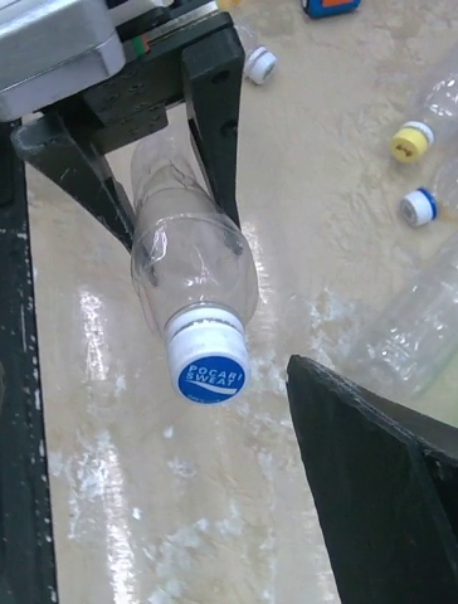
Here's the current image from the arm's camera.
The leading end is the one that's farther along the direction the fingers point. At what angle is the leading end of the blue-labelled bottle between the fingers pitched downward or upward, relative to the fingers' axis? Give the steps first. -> Ends: upper <154, 132>; lower <222, 401>
Axis, lower to upper (right, down, forward): (-0.23, -0.76, 0.61)
Fingers: (-0.10, -0.76, 0.64)
Result: Upward by 1 degree
